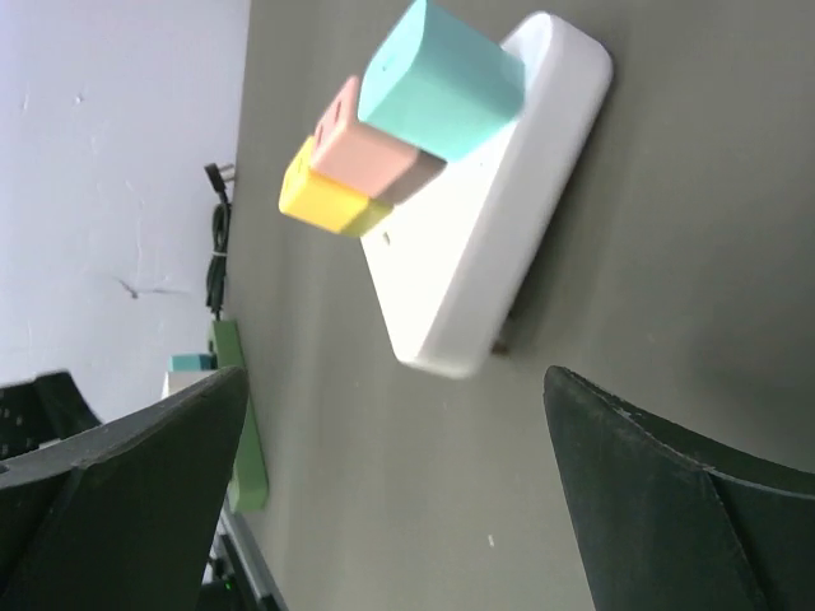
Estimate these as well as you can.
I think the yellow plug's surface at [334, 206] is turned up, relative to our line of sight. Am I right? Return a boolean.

false

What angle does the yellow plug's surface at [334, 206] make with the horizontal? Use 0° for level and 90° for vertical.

74 deg

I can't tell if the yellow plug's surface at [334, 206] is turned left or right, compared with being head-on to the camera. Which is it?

left

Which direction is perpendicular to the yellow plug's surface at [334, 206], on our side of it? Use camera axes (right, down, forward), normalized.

[-0.16, 0.91, -0.39]

